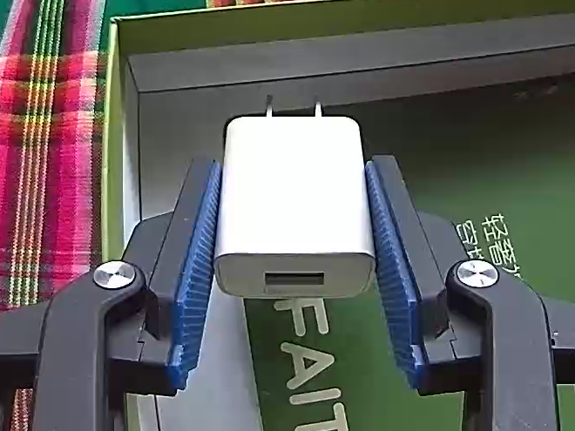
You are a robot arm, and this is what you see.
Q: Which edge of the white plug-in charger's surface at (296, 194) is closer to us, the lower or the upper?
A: lower
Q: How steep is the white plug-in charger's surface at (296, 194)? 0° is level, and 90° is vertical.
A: 15 degrees
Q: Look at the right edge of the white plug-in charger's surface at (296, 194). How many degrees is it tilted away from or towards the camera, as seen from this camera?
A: 0 degrees
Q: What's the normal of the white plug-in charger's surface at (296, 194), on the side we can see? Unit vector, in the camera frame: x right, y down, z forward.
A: x=-0.02, y=-0.55, z=-0.83
